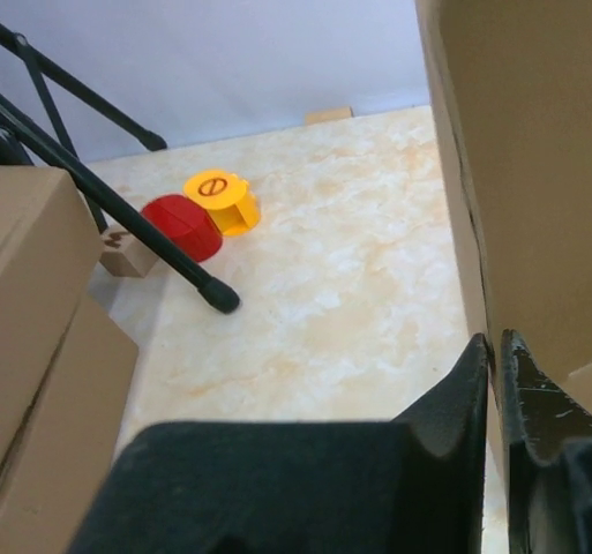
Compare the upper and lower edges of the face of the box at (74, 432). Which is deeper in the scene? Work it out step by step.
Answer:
Normal (right, down, forward): (0.96, -0.19, -0.22)
Result: the upper edge
